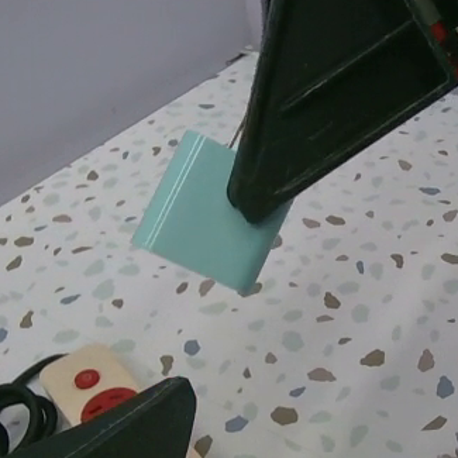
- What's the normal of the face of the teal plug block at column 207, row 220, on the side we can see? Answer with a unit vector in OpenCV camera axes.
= x=0.00, y=0.02, z=-1.00
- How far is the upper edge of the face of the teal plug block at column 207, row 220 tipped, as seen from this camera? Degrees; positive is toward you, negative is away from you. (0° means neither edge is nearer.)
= 0
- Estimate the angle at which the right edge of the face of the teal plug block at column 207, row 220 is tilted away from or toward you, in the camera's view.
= toward by 2 degrees
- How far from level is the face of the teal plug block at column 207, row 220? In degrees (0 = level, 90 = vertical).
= 54 degrees
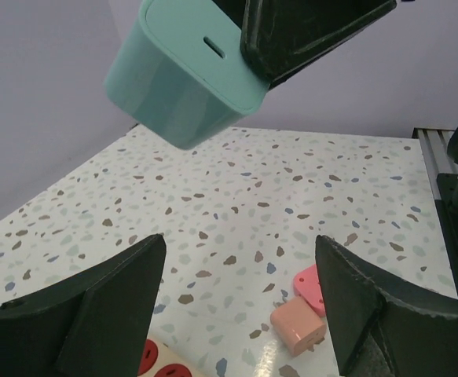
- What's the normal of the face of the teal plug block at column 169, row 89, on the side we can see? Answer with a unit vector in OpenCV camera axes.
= x=-0.37, y=0.80, z=-0.48
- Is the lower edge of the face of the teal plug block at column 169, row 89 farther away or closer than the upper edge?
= farther away
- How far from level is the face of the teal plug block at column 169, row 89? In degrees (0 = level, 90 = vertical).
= 70 degrees
